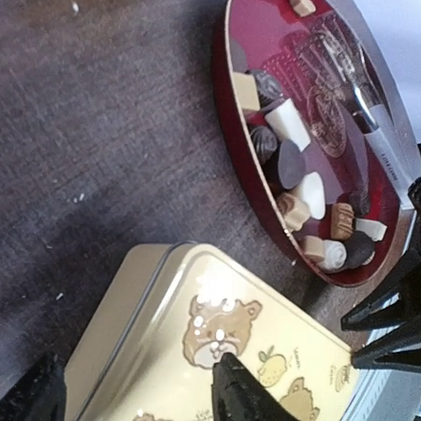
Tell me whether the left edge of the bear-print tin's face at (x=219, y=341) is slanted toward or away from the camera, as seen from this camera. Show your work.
Normal (right, down, forward): [0.62, -0.07, -0.78]
Result: toward

